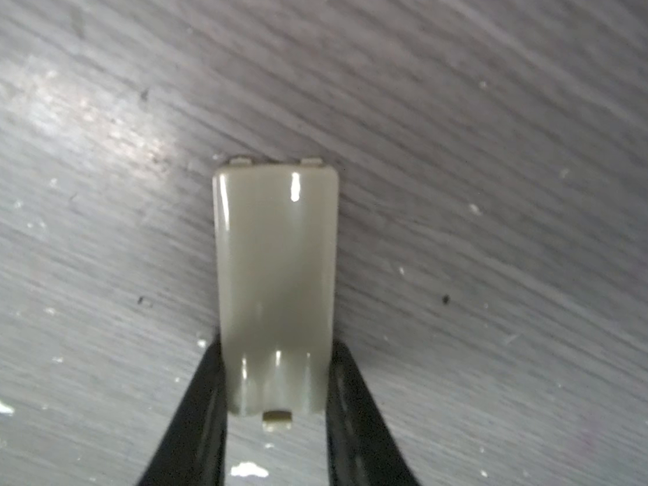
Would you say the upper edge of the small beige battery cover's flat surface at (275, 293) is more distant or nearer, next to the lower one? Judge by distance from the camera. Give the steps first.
Normal (right, down, forward): [0.10, 0.50, -0.86]
Result: Nearer
